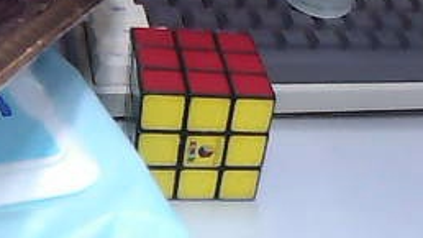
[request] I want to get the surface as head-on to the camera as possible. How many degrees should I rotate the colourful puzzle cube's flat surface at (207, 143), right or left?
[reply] turn it 6° left
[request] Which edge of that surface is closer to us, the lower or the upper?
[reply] upper
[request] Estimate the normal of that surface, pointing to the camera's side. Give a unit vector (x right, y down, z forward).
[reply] x=0.08, y=0.64, z=-0.77
